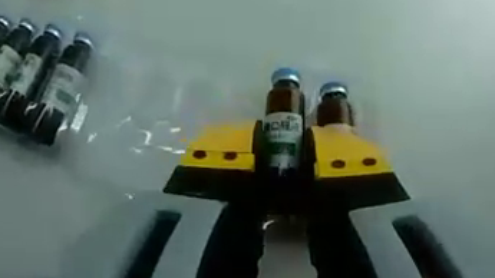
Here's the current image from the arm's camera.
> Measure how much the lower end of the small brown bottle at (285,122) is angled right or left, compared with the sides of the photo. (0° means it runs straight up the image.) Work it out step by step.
Ends: lower (281,175); upper (288,68)
Result: 4 degrees left
